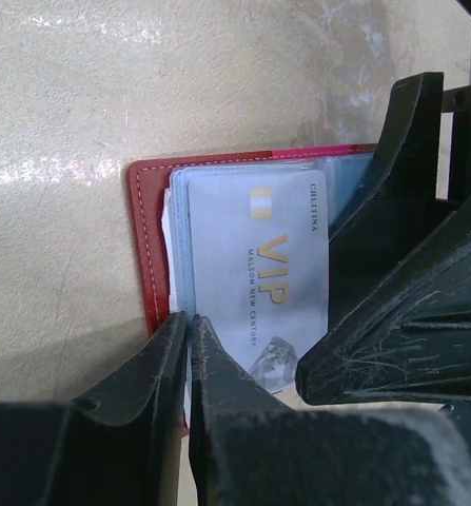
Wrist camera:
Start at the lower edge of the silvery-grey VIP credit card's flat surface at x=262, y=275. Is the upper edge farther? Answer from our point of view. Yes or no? No
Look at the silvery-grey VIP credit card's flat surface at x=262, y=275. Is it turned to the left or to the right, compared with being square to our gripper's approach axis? Right
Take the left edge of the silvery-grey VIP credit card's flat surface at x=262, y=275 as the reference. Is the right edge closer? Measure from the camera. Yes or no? No
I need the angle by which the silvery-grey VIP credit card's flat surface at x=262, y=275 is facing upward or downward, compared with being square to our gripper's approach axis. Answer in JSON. {"direction": "up", "degrees": 39}
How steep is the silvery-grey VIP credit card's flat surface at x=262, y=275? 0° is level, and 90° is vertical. 18 degrees
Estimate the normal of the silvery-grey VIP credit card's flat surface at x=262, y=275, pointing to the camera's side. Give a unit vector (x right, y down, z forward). [0.37, 0.14, -0.92]
